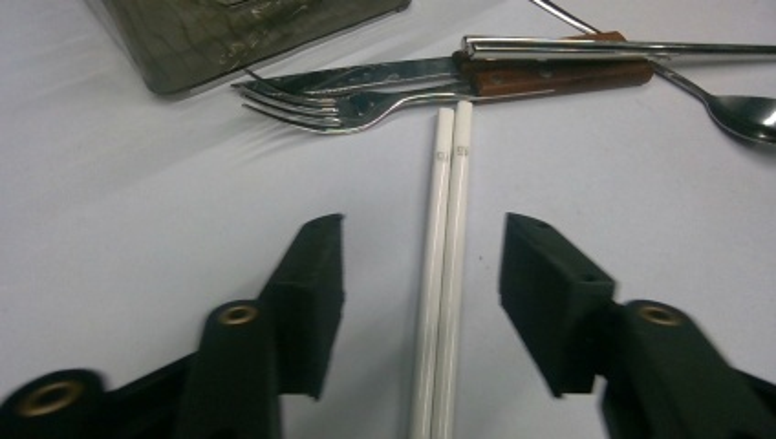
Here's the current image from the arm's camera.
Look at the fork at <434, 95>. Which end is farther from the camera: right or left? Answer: The right end
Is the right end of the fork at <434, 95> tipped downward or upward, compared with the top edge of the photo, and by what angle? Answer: 9 degrees upward
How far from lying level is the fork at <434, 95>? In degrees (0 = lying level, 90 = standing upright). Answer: 3 degrees
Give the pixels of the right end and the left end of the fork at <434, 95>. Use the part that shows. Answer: <651, 61> and <246, 125>
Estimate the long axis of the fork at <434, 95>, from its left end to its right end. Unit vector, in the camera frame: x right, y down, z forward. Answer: [0.97, -0.20, 0.14]
